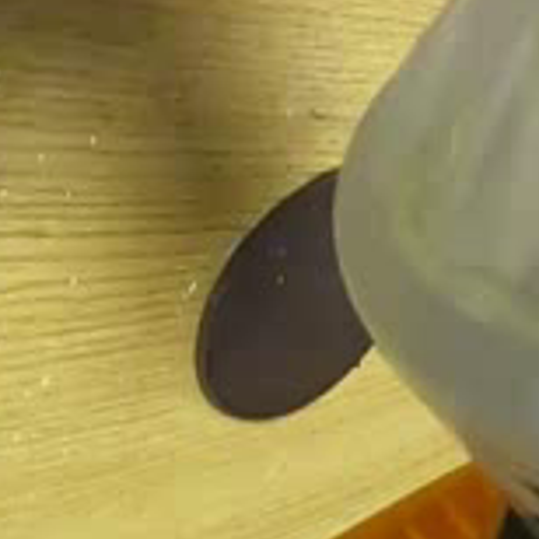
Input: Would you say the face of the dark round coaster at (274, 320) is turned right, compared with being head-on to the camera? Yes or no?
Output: yes
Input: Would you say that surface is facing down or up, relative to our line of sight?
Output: down
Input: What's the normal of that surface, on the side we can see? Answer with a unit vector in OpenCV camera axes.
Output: [0.70, 0.40, -0.59]
